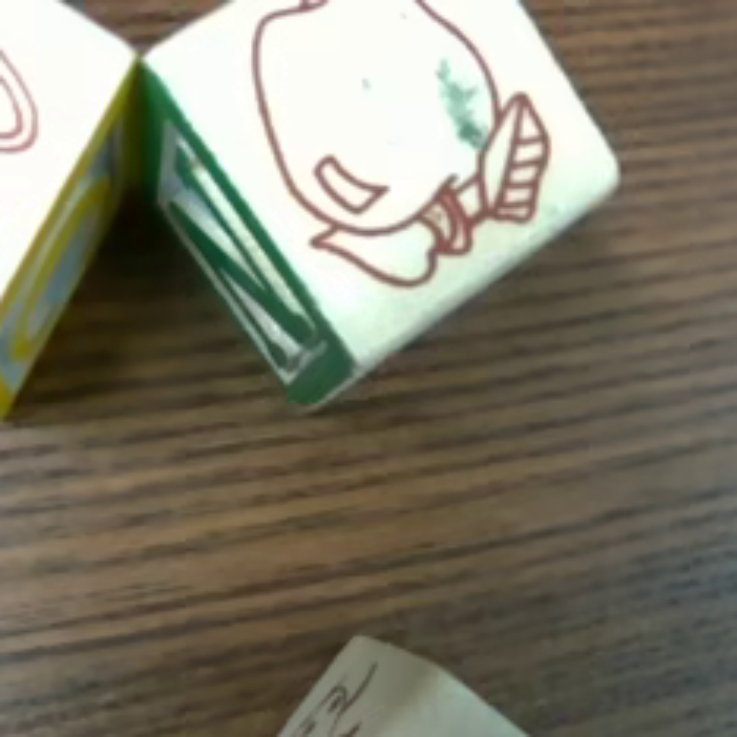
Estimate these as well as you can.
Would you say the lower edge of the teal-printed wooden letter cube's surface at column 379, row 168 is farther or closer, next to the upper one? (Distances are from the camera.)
Closer.
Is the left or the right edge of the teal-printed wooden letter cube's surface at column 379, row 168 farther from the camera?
The right edge.
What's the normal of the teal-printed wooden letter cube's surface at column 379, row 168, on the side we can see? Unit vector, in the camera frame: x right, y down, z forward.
[0.22, -0.16, -0.96]
